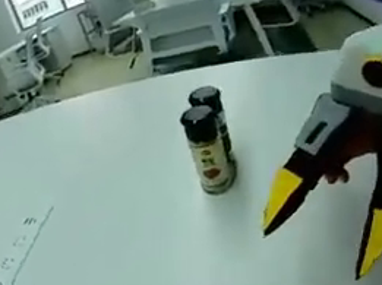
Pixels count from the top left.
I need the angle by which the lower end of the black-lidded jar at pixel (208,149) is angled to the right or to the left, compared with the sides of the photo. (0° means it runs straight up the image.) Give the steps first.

Ends: lower (222,192); upper (194,106)
Result: 18° right

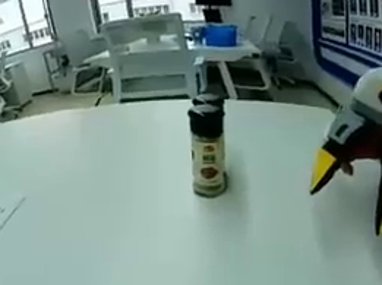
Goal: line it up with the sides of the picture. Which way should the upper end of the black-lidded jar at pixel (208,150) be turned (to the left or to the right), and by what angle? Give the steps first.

Ends: upper (205,104); lower (209,196)
Result: turn it 2° right

